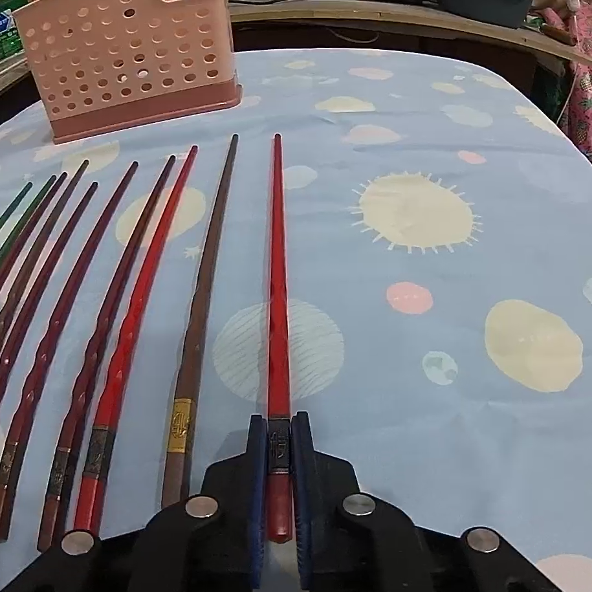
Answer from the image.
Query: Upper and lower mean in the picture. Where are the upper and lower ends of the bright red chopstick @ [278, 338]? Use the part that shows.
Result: [276, 134] and [280, 542]
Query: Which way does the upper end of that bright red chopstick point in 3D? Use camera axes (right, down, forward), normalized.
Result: [-0.04, -0.72, 0.69]
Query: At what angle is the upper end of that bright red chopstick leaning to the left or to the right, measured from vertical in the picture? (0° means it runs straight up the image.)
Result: Left by 1 degree
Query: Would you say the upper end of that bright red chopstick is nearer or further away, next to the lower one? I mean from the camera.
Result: Further away
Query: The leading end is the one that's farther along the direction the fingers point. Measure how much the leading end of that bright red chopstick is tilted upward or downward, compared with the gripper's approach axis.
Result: Up by 36 degrees
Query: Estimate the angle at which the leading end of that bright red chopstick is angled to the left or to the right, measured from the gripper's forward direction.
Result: Left by 1 degree
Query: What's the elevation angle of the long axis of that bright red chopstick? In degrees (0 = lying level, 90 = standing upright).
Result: 2 degrees
